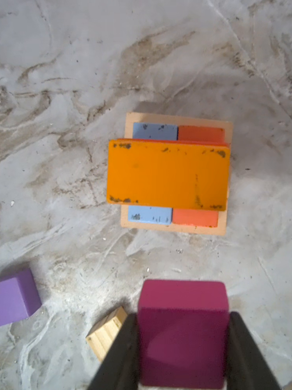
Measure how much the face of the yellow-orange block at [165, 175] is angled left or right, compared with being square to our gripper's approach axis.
3 degrees left
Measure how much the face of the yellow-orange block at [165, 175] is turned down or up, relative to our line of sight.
3 degrees down
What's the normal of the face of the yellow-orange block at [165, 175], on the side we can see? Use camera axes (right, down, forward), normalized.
x=-0.18, y=0.11, z=-0.98
